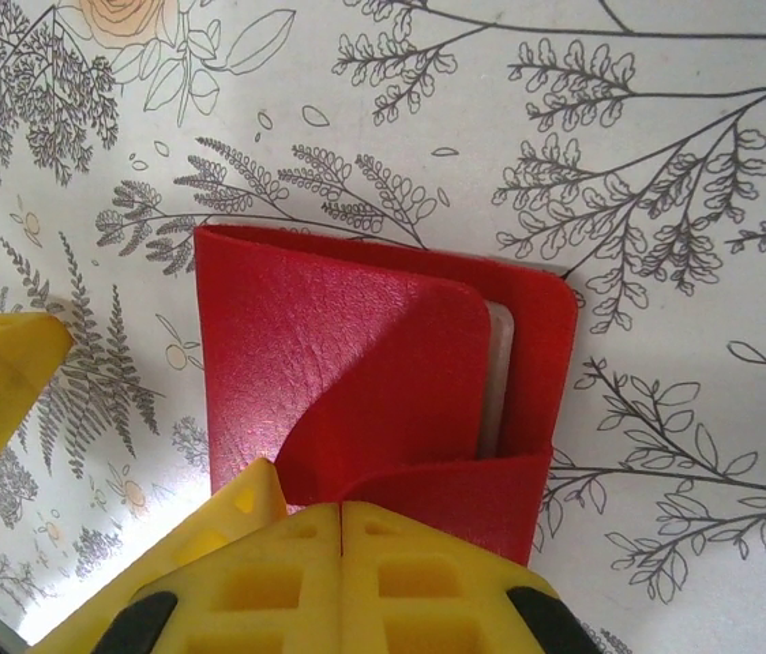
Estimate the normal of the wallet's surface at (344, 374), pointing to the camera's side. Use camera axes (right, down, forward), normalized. [-0.50, 0.30, -0.81]
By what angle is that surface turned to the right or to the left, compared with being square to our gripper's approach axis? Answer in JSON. {"direction": "left", "degrees": 35}
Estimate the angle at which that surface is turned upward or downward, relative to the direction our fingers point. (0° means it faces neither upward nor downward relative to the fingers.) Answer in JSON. {"direction": "up", "degrees": 4}
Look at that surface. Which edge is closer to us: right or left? right
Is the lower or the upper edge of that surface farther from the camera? lower
